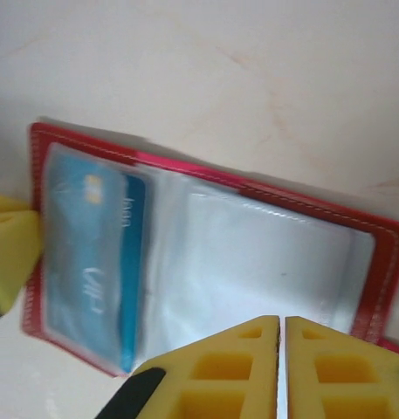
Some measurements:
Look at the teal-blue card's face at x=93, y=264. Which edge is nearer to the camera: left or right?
right
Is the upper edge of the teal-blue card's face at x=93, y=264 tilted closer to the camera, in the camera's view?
yes
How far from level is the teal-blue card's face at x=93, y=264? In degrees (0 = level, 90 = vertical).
3 degrees
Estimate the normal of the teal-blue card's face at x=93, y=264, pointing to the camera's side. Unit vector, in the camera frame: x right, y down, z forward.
[-0.56, 0.18, -0.81]
